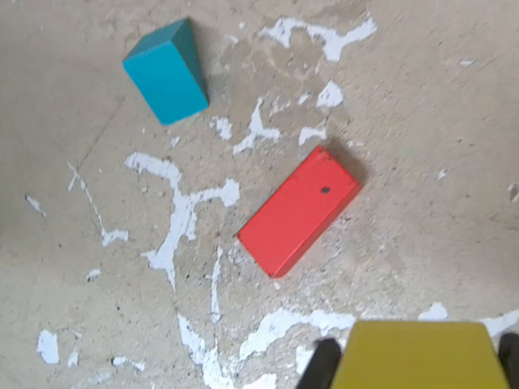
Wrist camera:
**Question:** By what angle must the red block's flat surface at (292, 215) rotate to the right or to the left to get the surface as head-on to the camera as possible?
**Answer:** Turn it to the right by 21°

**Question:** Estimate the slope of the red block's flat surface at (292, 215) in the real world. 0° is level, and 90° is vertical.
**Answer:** 1°

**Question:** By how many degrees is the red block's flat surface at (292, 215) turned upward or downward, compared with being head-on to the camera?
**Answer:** Upward by 4°

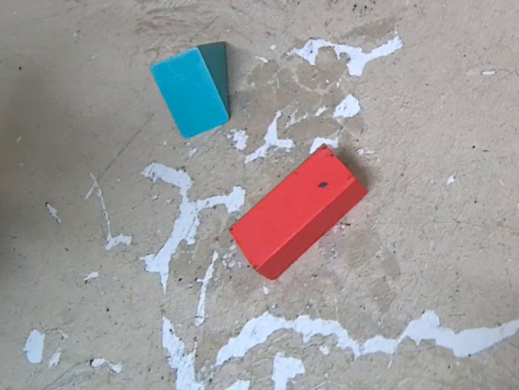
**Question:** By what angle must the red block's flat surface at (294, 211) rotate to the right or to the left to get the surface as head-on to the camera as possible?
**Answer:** Turn it to the right by 32°

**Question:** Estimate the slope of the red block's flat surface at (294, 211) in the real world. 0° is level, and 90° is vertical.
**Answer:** 0°

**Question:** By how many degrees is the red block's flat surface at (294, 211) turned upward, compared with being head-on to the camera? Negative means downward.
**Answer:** 26

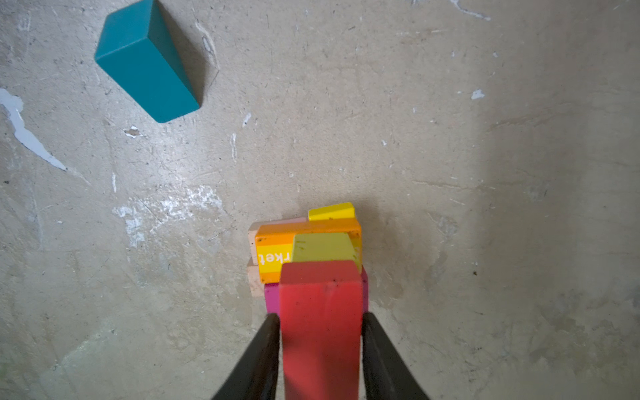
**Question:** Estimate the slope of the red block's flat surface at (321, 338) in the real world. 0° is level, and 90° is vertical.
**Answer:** 6°

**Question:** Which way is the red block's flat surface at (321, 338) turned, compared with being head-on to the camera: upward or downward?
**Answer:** Downward

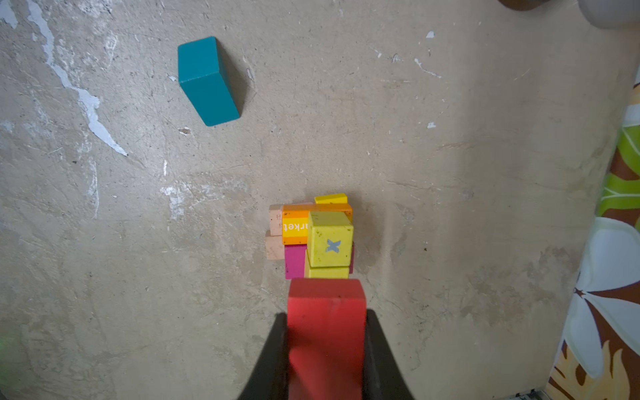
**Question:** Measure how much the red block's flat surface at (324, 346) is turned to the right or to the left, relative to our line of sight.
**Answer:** To the right by 1°

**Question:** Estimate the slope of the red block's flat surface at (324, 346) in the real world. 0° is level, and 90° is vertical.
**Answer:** 16°

